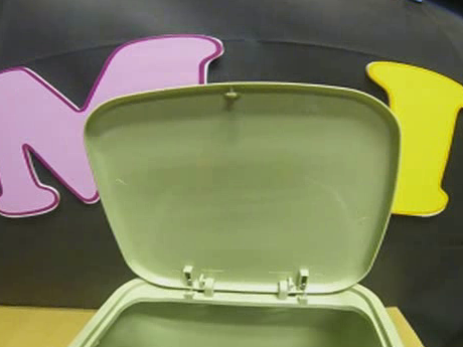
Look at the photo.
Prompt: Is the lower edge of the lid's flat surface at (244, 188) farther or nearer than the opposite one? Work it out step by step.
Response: Normal (right, down, forward): [-0.06, 0.35, -0.94]
Result: Farther

